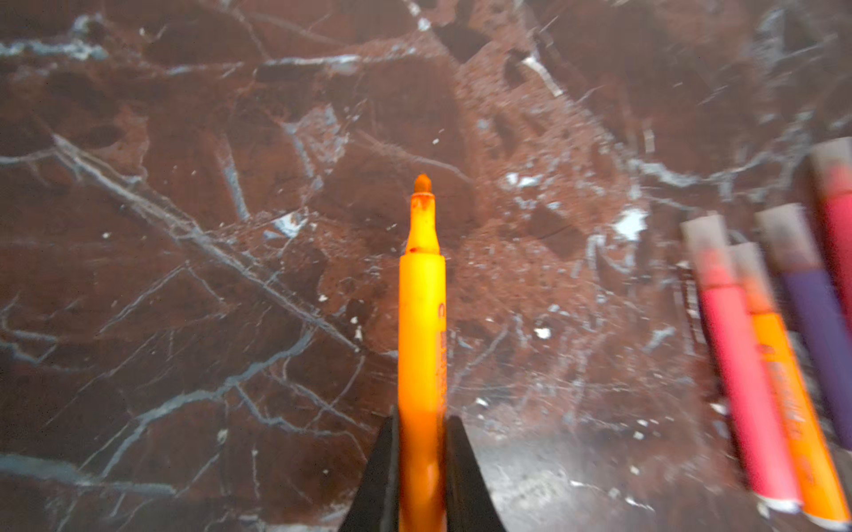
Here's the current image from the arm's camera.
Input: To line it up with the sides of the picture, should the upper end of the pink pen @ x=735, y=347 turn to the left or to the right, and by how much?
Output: turn it right by 15°
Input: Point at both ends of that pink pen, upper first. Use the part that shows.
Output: x=700, y=217 and x=780, y=511
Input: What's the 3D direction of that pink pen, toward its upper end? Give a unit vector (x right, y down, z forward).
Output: x=-0.13, y=-0.98, z=0.16
